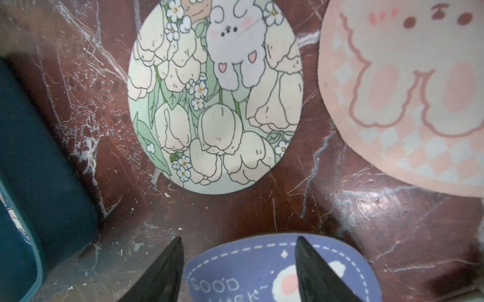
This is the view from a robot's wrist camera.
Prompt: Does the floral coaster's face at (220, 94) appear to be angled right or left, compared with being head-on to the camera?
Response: Left

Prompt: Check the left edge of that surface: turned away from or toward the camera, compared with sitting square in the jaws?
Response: Away from the camera

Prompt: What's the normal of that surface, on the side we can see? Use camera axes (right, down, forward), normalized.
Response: [-0.31, 0.19, -0.93]

